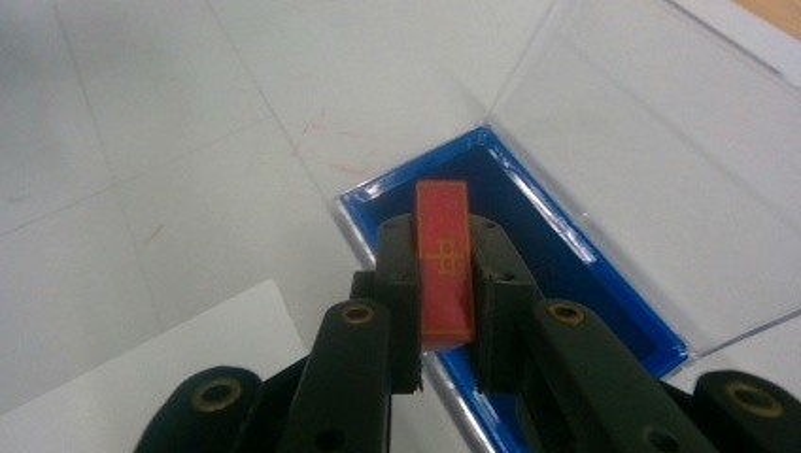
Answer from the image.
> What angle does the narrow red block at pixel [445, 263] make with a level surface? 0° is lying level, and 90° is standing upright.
3°
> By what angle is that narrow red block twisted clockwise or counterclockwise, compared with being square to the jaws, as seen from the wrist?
Counterclockwise by 2°
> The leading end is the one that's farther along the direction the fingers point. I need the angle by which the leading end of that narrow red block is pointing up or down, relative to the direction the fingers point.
Up by 48°
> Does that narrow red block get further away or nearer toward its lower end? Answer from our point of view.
Nearer
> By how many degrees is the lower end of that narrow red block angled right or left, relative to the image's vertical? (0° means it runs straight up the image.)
Right by 4°
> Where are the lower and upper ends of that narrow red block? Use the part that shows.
[451, 349] and [439, 180]
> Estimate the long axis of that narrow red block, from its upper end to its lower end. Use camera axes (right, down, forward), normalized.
[0.02, 0.91, -0.40]
